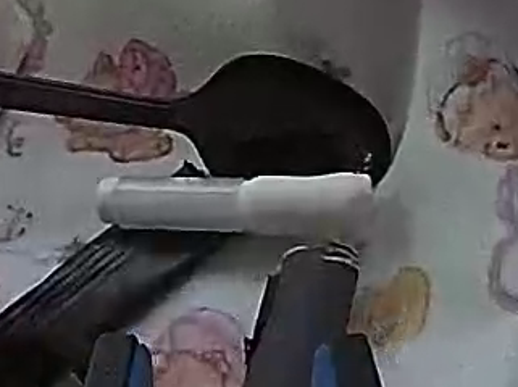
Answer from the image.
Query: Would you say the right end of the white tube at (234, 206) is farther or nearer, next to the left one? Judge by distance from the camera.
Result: nearer
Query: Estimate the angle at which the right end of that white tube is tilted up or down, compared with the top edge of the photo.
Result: 2 degrees down
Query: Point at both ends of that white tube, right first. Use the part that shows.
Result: (373, 210) and (95, 200)
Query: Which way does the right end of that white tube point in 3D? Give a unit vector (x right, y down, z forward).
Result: (0.95, 0.03, -0.31)
